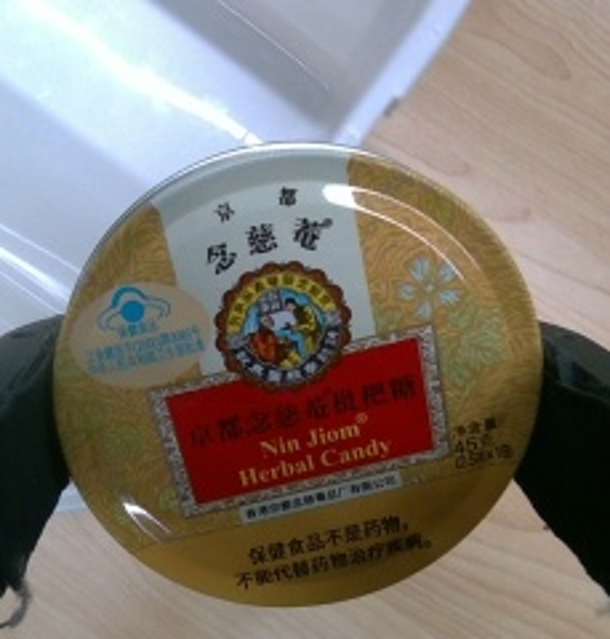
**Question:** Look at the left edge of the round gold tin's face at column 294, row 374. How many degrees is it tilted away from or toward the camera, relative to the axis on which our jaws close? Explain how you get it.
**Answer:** Normal (right, down, forward): (0.16, 0.25, -0.96)
Line between the fingertips: (0.99, 0.01, 0.12)
Result: 2° toward.

